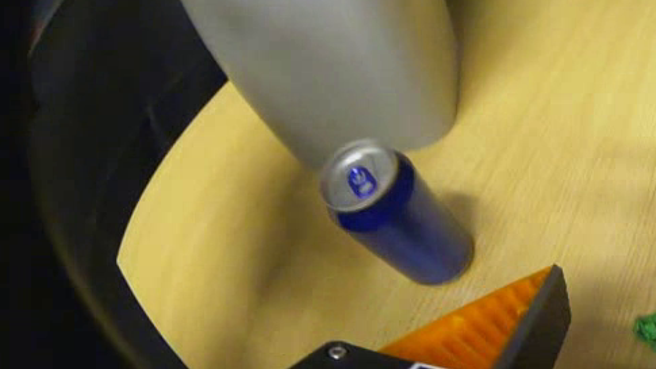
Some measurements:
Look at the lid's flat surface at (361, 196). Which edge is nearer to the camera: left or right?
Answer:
Right.
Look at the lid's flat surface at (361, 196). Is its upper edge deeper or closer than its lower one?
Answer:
Deeper.
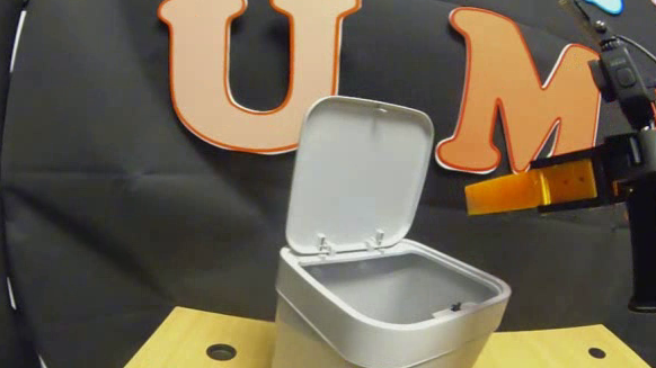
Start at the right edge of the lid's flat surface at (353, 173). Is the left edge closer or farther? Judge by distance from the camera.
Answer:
Closer.
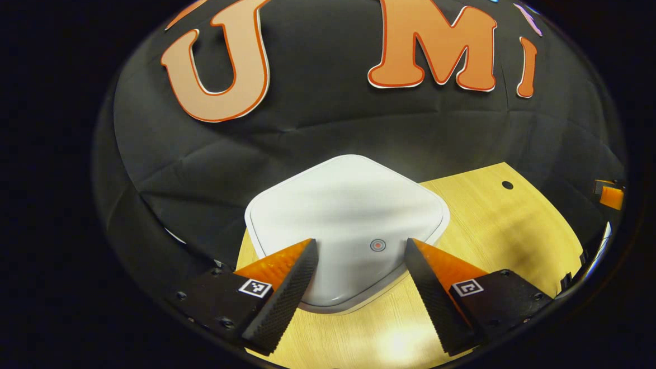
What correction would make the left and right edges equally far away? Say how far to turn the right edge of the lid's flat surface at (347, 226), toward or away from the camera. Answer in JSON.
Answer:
{"turn": "away", "degrees": 9}
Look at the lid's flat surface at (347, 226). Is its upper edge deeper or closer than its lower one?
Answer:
Deeper.
